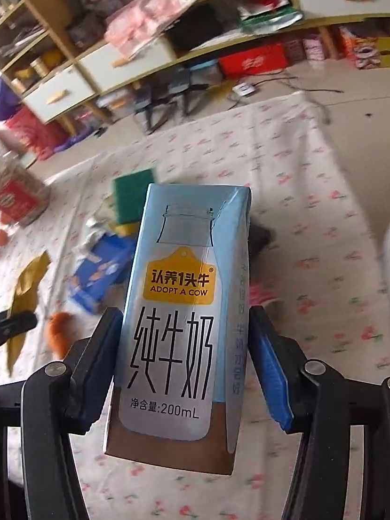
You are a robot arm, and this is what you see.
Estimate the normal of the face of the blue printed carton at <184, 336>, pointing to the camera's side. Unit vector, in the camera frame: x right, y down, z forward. [-0.05, -0.37, -0.93]
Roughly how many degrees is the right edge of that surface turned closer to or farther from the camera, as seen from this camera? 5° closer
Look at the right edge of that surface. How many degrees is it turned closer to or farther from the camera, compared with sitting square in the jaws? 5° closer
